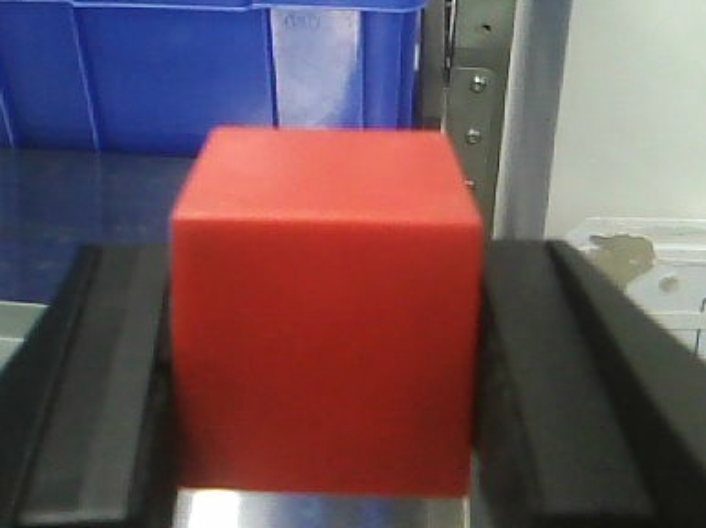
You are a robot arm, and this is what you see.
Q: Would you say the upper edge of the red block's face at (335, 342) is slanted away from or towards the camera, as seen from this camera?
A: towards
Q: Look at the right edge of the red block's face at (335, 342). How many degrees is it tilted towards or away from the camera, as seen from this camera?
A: 6° away
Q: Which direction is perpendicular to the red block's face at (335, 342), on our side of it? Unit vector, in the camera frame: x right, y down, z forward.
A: [0.09, 0.55, -0.83]
